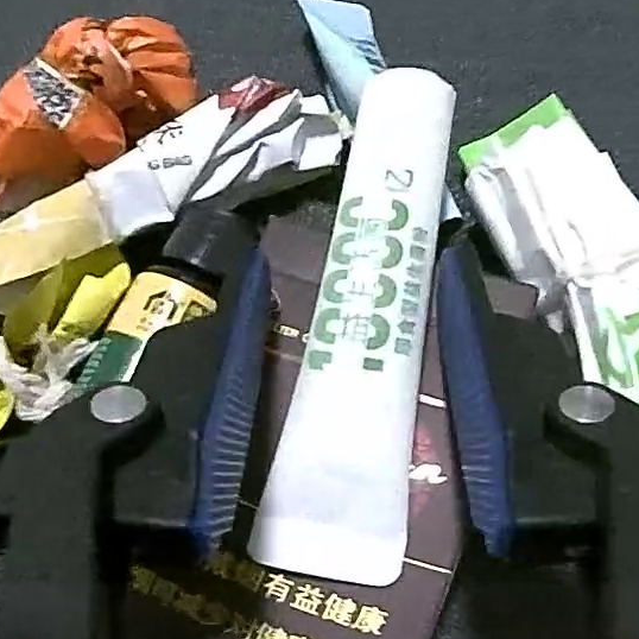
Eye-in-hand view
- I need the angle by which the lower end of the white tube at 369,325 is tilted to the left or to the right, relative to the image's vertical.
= 10 degrees left
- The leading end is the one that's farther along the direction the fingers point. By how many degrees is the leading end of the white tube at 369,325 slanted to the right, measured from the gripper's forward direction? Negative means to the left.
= 11
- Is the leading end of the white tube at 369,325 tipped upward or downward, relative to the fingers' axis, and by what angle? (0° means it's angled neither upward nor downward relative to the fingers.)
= 33 degrees up
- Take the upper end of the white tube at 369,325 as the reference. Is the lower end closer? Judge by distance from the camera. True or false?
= true
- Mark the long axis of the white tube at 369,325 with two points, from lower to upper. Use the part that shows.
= 324,578 and 411,68
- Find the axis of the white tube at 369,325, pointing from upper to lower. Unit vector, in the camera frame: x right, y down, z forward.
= x=-0.19, y=0.90, z=-0.39
